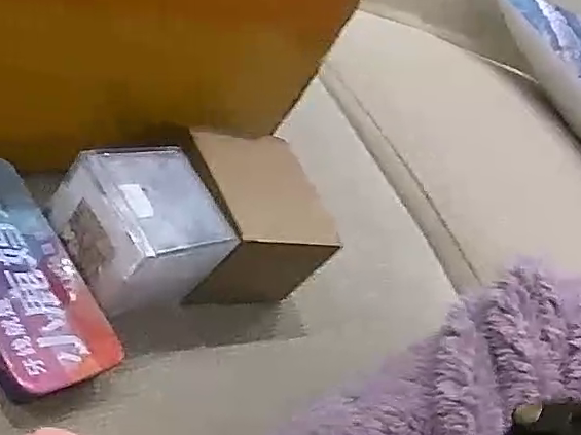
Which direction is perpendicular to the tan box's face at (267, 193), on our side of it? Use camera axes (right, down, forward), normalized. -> (0.60, -0.61, -0.52)
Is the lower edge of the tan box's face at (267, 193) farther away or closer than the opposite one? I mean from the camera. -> Closer
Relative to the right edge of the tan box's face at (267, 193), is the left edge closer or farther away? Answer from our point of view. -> Closer
